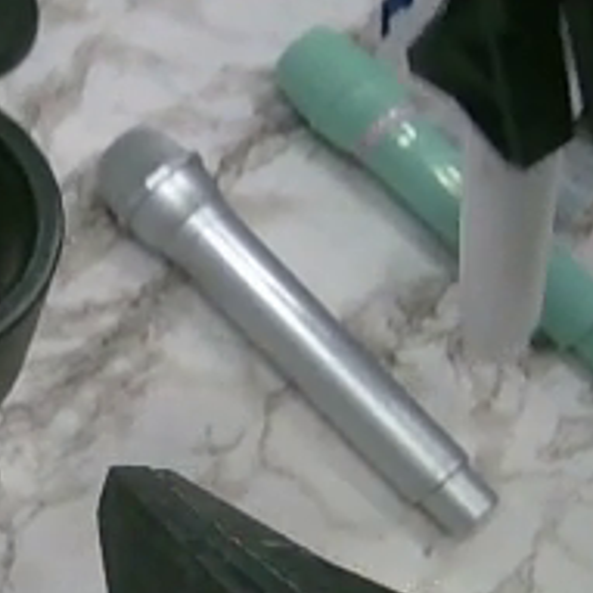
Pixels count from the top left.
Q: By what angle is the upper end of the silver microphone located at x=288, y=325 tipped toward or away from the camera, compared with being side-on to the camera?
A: away by 5 degrees
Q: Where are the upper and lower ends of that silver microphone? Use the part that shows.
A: x=113, y=144 and x=480, y=524
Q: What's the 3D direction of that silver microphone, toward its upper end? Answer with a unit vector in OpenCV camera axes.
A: (-0.67, -0.73, 0.10)
